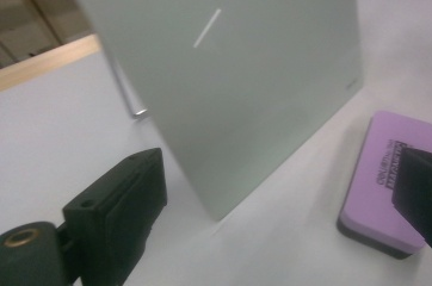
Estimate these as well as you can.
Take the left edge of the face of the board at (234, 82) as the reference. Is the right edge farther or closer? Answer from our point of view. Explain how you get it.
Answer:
Normal (right, down, forward): [0.56, 0.24, -0.80]
Result: Farther
